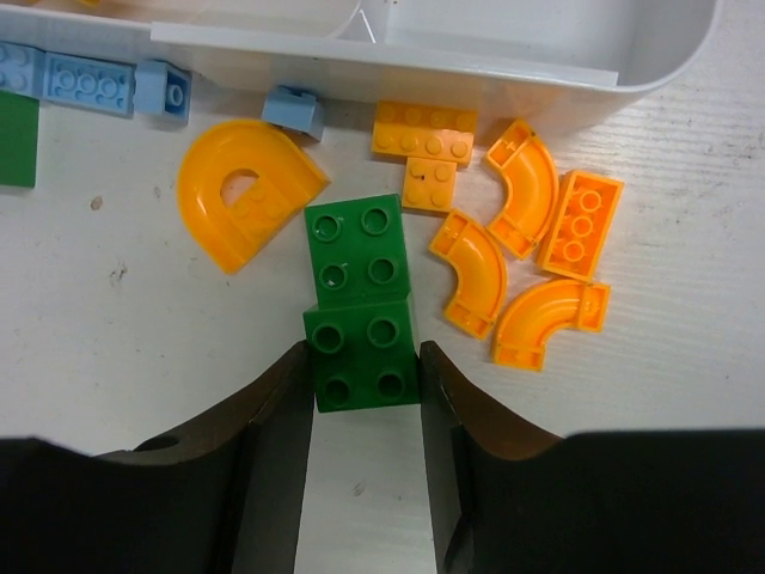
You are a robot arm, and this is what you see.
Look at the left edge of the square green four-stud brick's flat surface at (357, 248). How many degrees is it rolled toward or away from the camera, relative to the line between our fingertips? Away from the camera by 3°.
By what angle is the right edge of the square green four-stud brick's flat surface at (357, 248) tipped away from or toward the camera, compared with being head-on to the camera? Toward the camera by 6°.
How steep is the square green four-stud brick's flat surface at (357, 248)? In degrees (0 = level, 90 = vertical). 4°.
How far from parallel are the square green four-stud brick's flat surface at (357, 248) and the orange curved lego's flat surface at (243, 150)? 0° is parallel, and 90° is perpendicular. 6°.
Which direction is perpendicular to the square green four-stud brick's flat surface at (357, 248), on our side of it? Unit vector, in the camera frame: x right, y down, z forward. (-0.06, 0.09, -0.99)
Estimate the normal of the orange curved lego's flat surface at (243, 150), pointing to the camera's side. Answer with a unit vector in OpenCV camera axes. (-0.14, 0.16, -0.98)
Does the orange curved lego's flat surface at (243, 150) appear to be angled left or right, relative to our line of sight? Left.
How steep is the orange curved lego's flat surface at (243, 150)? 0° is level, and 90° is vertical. 2°.
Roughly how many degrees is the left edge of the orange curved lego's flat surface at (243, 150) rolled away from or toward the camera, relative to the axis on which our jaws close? Away from the camera by 8°.
